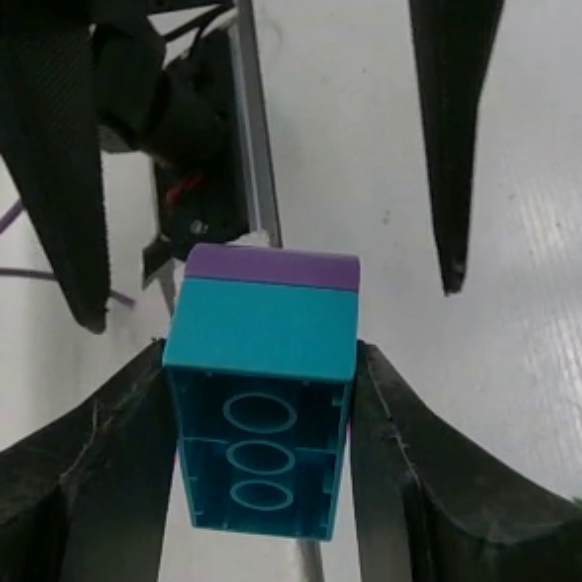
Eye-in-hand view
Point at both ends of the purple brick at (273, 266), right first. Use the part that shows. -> (360, 274) and (185, 258)
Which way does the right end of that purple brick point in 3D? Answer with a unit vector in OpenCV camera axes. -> x=0.99, y=0.09, z=-0.08
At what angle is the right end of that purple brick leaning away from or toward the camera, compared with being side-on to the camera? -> 6° toward
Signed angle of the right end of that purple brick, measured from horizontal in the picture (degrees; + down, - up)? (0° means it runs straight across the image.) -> 5
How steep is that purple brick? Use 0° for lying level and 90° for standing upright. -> 37°
